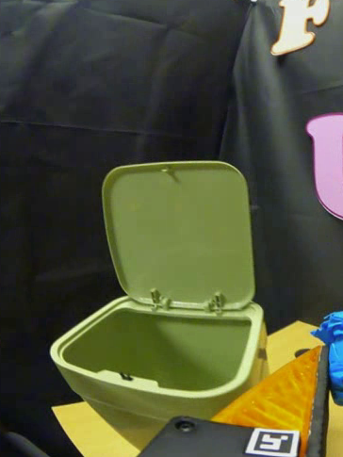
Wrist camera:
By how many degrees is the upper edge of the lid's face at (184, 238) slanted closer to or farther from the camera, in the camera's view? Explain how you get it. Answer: Normal (right, down, forward): [-0.42, 0.23, -0.88]
Result: Closer by 17°.
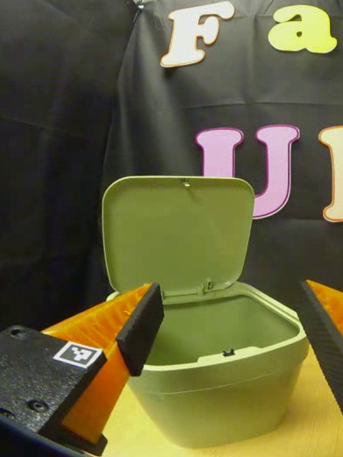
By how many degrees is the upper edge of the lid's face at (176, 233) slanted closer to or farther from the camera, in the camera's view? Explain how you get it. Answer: Normal (right, down, forward): [0.23, 0.31, -0.92]
Result: Closer by 20°.
